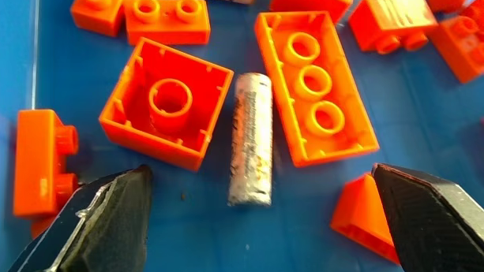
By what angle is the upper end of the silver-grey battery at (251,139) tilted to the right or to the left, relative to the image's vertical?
3 degrees right
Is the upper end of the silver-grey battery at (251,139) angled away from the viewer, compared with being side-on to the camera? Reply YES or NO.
YES
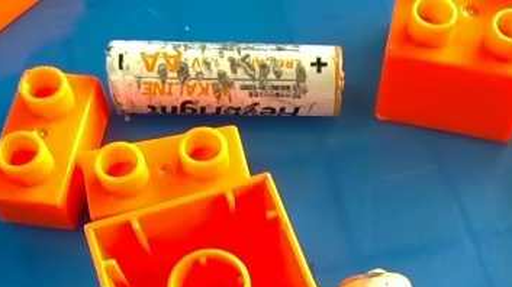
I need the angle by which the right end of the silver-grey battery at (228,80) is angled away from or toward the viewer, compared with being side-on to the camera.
6 degrees toward
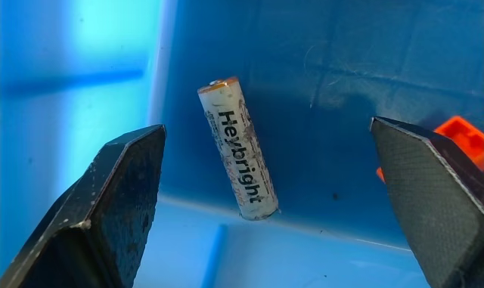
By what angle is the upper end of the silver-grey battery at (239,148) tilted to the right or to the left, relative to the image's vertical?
20 degrees left
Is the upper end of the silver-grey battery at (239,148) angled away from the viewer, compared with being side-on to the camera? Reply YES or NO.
NO
